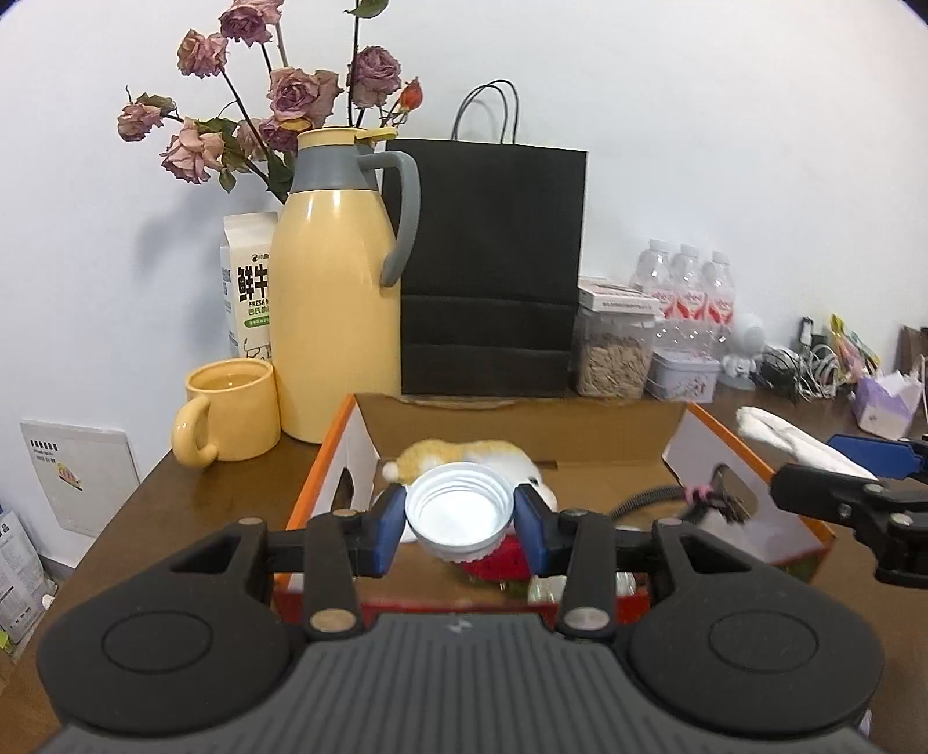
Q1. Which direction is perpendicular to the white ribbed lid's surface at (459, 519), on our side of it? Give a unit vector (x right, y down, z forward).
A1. [-0.06, -0.72, -0.69]

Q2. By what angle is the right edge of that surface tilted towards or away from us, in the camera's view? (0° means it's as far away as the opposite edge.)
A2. 5 deg towards us

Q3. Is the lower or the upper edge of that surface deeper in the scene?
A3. the upper edge

